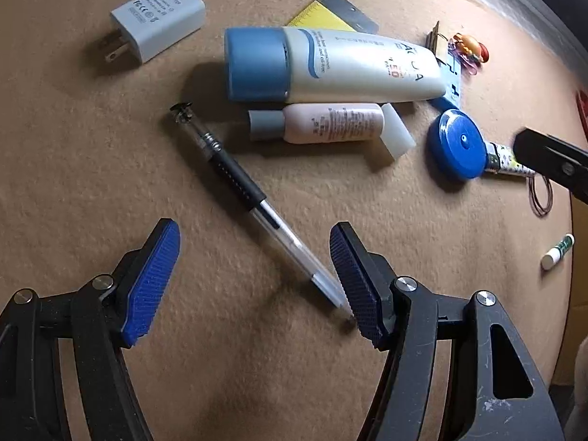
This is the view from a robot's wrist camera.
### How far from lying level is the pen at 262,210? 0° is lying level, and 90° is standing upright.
3°

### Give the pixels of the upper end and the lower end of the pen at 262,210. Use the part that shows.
175,103 and 353,313

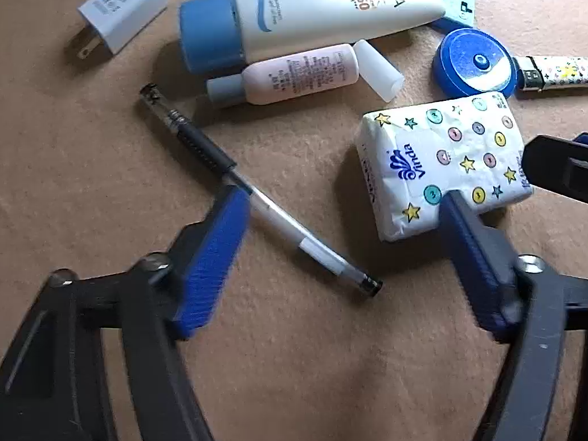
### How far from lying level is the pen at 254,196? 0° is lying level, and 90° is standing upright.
2°

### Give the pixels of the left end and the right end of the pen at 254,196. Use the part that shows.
144,85 and 376,293

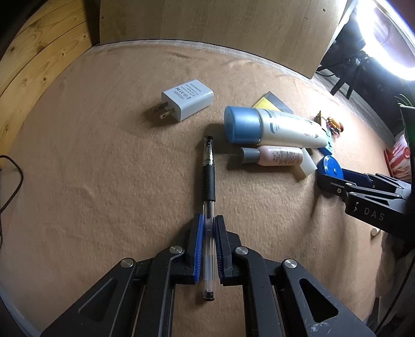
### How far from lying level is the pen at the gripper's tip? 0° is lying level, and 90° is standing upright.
1°

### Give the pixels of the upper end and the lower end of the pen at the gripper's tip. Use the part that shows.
208,135 and 209,300

